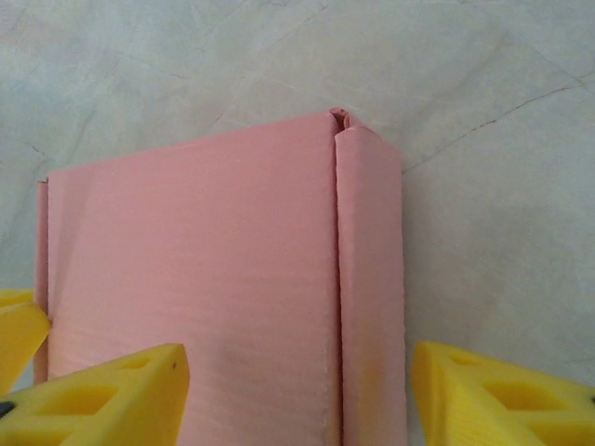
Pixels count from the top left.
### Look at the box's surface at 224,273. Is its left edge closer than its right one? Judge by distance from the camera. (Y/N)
N

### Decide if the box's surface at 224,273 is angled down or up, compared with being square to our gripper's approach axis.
up

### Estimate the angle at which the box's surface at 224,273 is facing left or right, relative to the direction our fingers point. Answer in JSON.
{"direction": "left", "degrees": 35}

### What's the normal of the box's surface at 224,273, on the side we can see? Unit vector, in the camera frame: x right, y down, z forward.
x=-0.52, y=-0.05, z=-0.85

